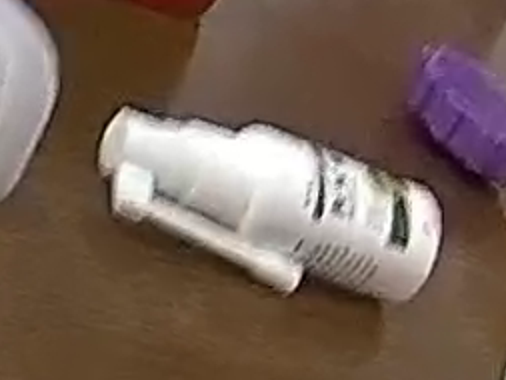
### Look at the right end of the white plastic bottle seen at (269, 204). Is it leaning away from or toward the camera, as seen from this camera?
away

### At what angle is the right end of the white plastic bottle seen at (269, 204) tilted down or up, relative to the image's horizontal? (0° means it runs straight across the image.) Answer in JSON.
{"direction": "down", "degrees": 17}

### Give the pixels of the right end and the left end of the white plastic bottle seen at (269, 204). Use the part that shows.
(437, 257) and (98, 155)

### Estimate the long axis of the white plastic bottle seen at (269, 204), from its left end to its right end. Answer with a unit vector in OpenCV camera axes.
x=0.87, y=0.22, z=0.45

